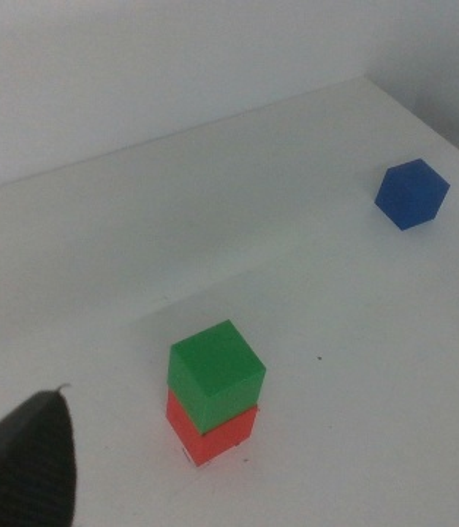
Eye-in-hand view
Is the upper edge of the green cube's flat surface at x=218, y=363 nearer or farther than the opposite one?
farther

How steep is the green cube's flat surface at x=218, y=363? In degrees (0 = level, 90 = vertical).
2 deg

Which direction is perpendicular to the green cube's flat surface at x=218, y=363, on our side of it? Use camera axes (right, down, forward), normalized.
x=0.05, y=-0.62, z=-0.78

